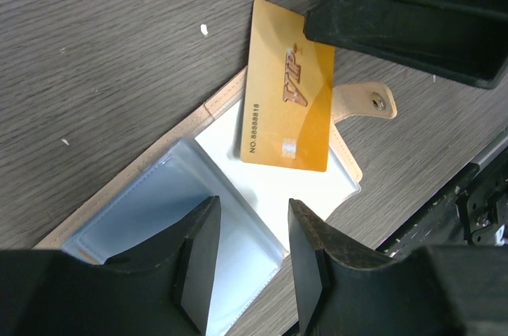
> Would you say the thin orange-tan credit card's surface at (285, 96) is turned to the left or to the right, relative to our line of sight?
To the right.
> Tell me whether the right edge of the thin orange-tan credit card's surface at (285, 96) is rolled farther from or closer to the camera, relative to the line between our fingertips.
Farther from the camera.
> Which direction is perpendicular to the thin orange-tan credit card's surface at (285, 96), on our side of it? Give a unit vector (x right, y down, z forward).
x=0.40, y=-0.01, z=-0.92
